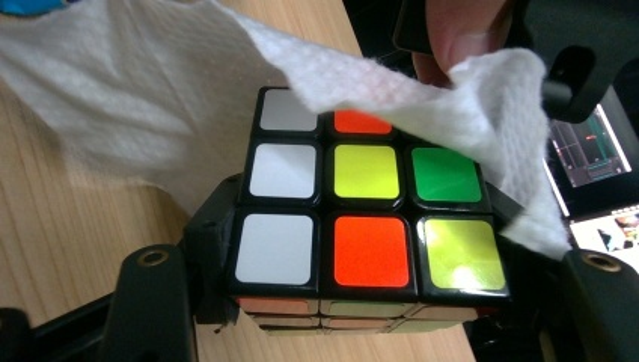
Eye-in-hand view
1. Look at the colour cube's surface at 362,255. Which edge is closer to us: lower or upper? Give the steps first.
Normal (right, down, forward): [0.00, -0.51, -0.86]
Result: lower
